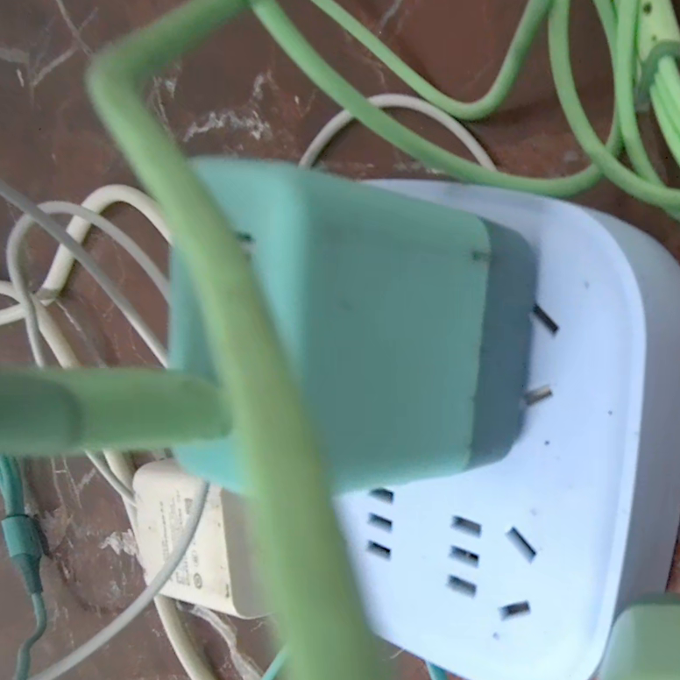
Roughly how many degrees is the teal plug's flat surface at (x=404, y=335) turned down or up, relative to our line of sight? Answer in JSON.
{"direction": "down", "degrees": 10}
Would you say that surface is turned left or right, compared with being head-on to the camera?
right
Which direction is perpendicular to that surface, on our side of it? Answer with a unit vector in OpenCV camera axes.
[0.60, 0.14, -0.79]
